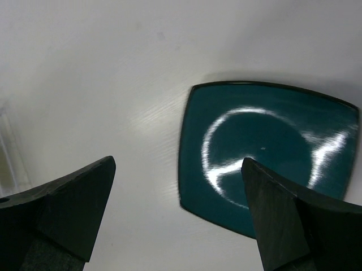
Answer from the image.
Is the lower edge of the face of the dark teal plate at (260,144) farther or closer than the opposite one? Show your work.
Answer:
Normal (right, down, forward): x=-0.40, y=0.25, z=-0.88
Result: Farther.
